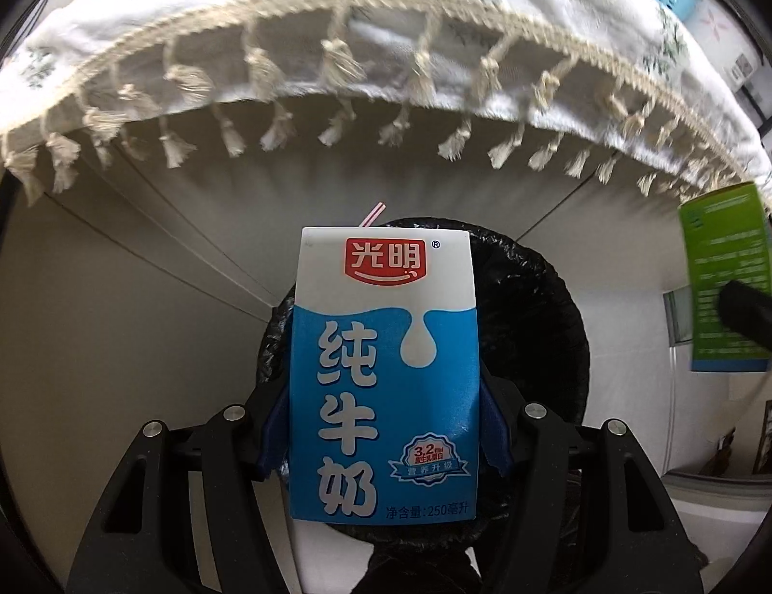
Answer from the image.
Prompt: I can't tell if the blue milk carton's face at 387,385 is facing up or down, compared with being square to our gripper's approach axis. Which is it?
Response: Up.

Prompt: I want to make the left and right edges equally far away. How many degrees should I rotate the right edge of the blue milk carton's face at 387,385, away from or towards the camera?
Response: Turn it 1 degree towards the camera.

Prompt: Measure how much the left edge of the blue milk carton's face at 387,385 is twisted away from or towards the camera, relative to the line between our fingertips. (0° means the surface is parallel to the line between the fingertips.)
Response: 1 degree away.

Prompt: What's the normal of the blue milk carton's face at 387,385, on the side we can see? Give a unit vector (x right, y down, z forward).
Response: [0.01, -0.29, -0.96]

